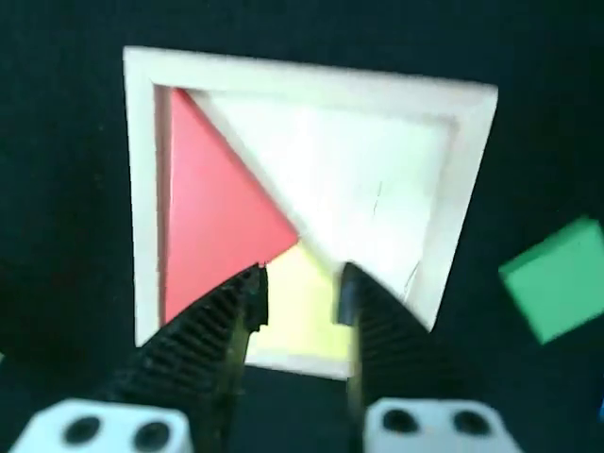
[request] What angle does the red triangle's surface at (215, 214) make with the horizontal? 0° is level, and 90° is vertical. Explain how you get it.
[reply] Normal (right, down, forward): (-0.03, 0.39, -0.92)
Up: (-0.04, 0.40, -0.92)
Result: 0°
